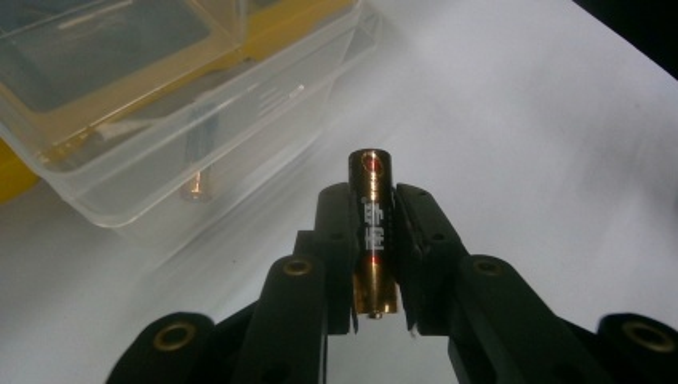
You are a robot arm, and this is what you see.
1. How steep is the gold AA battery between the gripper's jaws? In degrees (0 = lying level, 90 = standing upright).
9 degrees.
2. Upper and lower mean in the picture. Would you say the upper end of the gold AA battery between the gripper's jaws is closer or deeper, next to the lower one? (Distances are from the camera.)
Deeper.
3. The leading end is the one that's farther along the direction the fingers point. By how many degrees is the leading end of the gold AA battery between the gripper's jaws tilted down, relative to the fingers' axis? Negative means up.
-58
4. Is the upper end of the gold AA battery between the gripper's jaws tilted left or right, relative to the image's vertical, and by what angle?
Left by 2 degrees.
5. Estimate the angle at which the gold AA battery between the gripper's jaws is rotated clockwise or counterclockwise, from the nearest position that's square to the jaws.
0 degrees.
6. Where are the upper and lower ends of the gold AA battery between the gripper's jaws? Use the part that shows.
(372, 149) and (376, 317)
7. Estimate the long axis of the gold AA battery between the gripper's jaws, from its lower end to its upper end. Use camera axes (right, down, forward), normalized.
[0.00, -0.97, 0.24]
